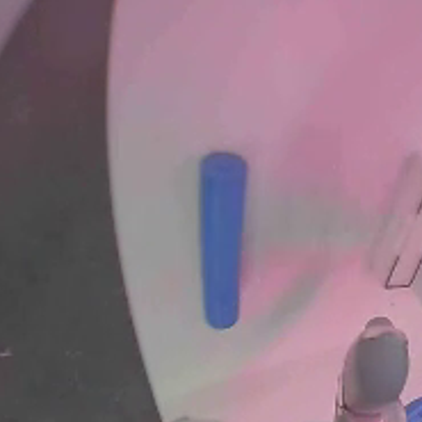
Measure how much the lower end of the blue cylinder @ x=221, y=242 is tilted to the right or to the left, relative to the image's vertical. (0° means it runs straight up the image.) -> 0°
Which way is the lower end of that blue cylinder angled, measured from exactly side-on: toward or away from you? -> away
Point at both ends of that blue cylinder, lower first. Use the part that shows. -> x=224, y=327 and x=224, y=153
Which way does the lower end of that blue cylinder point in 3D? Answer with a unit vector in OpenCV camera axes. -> x=0.03, y=0.87, z=0.50
